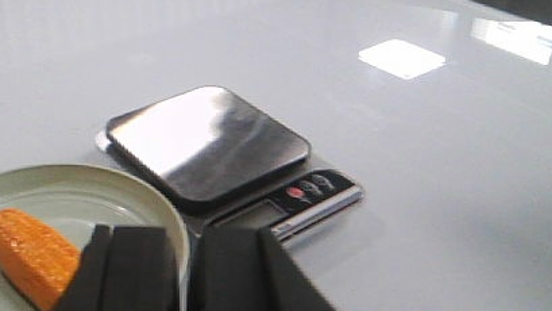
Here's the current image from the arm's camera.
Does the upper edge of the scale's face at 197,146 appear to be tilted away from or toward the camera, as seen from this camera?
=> away from the camera
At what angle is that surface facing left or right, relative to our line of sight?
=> right by 4°
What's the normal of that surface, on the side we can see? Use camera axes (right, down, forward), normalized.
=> (0.10, -0.82, -0.56)
